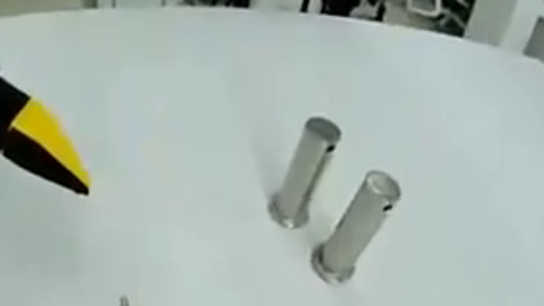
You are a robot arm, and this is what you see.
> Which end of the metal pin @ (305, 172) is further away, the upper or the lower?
Lower.
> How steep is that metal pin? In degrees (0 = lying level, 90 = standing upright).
88 deg.
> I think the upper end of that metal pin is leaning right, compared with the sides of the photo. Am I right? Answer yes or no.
Yes.
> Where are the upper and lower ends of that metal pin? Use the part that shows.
(327, 120) and (280, 224)
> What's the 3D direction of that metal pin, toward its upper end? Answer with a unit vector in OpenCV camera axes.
(0.28, -0.73, -0.62)
